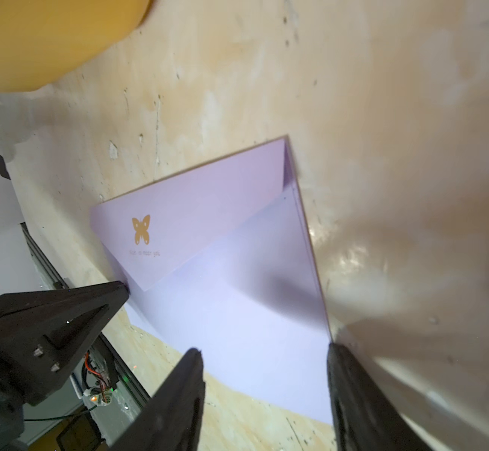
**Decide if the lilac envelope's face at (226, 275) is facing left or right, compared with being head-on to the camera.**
left

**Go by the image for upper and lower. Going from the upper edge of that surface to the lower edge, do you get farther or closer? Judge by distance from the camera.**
farther

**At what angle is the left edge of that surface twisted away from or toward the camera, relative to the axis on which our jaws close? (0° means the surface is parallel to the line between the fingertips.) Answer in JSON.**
{"direction": "away", "degrees": 37}

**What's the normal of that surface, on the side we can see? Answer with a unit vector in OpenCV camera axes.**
[-0.66, 0.33, -0.67]

